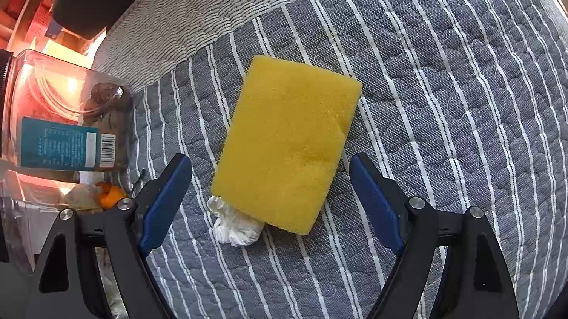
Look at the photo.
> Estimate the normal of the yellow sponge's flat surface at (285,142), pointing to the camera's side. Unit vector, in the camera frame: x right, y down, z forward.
(-0.18, 0.11, -0.98)
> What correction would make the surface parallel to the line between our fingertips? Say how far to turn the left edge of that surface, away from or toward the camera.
turn it toward the camera by 14°
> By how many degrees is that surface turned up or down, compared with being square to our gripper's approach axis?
up by 25°
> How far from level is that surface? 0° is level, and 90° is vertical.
8°
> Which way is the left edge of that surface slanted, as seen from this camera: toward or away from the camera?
away from the camera
